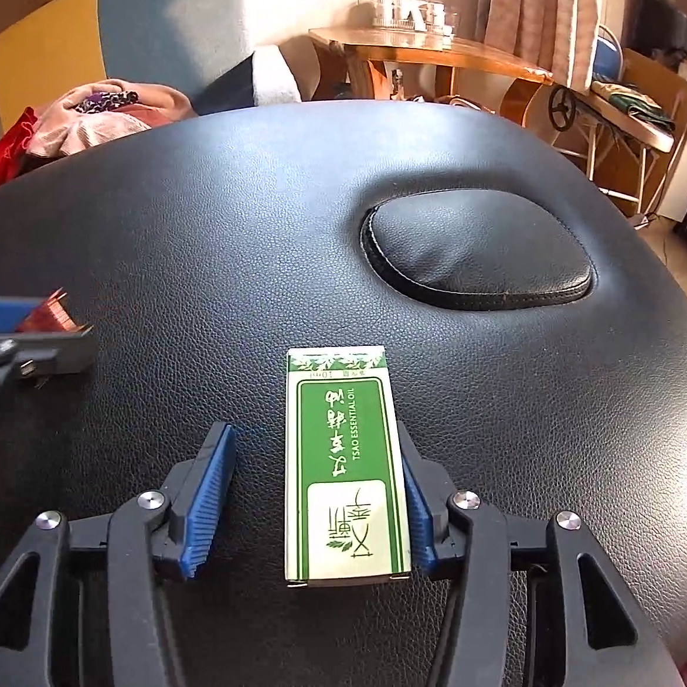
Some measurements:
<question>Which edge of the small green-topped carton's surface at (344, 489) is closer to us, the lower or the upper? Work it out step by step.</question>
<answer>Normal (right, down, forward): [0.00, -0.63, -0.78]
Result: the lower edge</answer>
